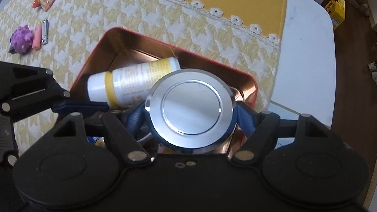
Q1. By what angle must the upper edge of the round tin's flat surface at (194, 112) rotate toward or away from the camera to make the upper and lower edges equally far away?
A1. Turn it 9 degrees toward the camera

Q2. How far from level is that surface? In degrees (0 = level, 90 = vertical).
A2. 1 degree

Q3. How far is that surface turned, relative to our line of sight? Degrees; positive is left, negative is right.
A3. -5

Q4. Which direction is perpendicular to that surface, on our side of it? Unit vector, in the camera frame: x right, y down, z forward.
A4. (0.06, -0.19, -0.98)

